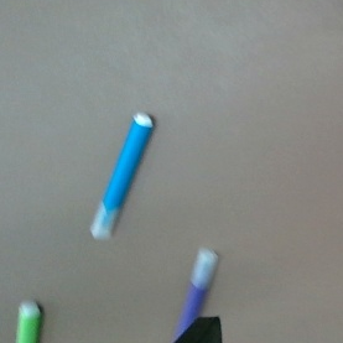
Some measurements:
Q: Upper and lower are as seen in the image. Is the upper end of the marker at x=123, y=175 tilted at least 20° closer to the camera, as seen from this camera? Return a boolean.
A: True
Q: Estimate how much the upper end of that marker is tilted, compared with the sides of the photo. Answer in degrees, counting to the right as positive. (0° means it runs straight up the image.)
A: 22
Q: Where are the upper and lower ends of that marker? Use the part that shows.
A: x=147, y=114 and x=97, y=238
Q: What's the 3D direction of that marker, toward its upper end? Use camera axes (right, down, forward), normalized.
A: x=0.32, y=-0.84, z=-0.44
